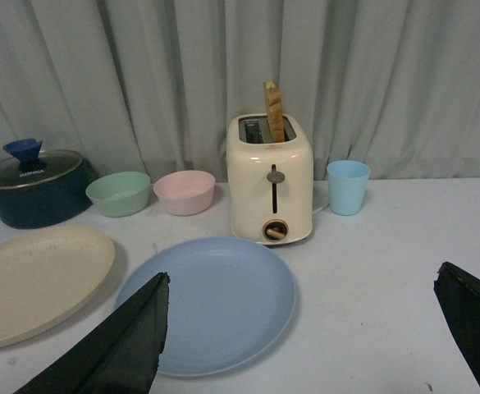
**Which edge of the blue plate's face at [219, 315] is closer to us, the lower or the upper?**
the lower edge

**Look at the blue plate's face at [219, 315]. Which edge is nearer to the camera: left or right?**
the right edge

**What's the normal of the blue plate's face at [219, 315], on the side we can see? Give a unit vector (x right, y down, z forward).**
x=-0.07, y=-0.87, z=-0.50

